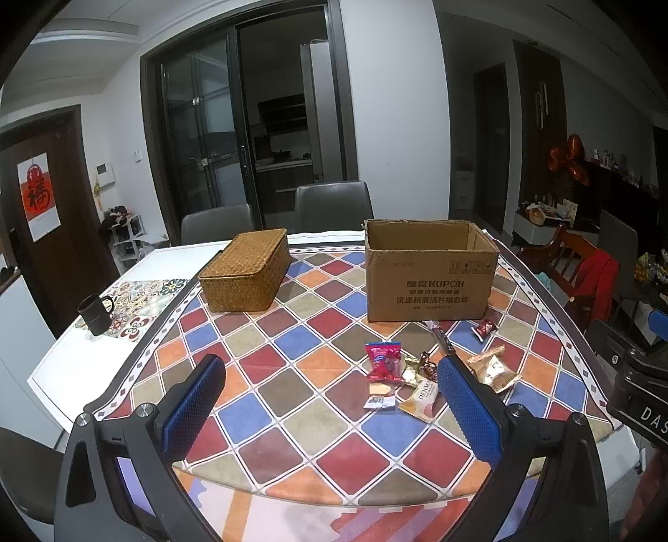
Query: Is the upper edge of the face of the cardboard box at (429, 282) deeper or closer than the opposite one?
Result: closer
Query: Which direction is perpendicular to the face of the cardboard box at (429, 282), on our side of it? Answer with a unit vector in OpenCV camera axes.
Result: (-0.12, 0.52, -0.84)
